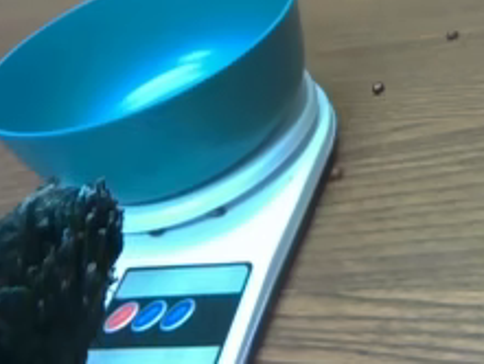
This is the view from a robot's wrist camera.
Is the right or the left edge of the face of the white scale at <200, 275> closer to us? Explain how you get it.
Normal (right, down, forward): (-0.38, -0.67, -0.64)
Result: right

